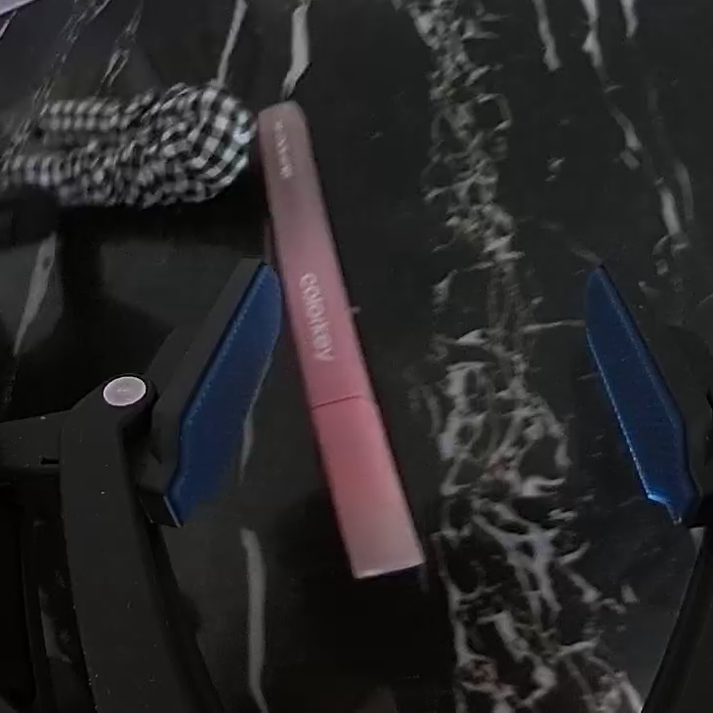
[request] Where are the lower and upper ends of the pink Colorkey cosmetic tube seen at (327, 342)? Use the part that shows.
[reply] (393, 574) and (278, 103)
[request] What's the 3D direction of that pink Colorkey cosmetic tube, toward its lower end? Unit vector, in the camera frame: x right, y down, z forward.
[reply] x=0.23, y=0.92, z=-0.32
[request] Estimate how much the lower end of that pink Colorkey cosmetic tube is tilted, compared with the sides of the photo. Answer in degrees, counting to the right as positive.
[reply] 14
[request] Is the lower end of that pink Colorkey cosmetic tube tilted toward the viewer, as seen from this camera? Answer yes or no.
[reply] Yes.
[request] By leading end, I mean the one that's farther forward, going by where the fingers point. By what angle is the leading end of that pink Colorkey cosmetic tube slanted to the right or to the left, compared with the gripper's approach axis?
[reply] To the left by 20°.
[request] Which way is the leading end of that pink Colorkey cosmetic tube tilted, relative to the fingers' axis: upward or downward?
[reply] Upward.
